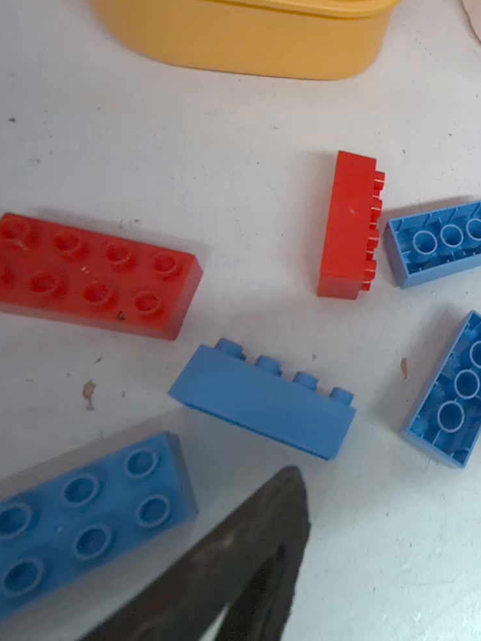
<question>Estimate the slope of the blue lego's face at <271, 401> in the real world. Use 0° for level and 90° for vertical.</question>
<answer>1 deg</answer>
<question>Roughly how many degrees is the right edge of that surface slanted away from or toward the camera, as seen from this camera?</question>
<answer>4 deg toward</answer>
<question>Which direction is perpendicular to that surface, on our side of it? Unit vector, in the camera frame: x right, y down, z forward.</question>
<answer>[-0.12, -0.25, -0.96]</answer>
